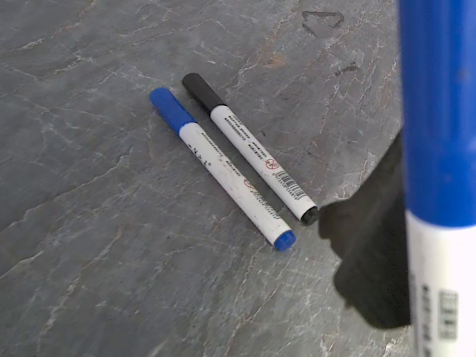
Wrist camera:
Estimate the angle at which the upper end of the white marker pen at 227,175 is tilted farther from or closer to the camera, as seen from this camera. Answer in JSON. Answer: {"direction": "farther", "degrees": 32}
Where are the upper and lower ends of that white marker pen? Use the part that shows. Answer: 153,90 and 289,247
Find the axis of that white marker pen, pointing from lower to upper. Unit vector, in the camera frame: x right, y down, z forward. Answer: (-0.55, -0.67, 0.49)
